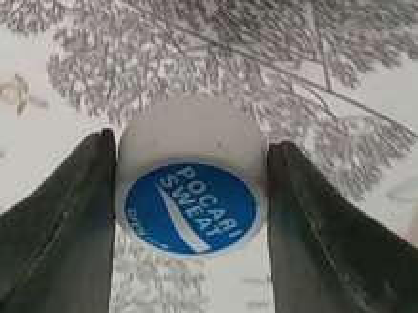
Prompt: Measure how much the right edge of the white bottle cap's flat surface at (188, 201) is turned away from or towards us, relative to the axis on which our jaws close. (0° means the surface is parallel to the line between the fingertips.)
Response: 1 degree away

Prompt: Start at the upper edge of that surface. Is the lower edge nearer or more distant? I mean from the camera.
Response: more distant

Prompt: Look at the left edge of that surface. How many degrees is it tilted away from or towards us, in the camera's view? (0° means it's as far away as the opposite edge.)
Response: 0 degrees

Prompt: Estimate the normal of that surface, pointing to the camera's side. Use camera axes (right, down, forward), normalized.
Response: x=0.02, y=0.64, z=-0.77

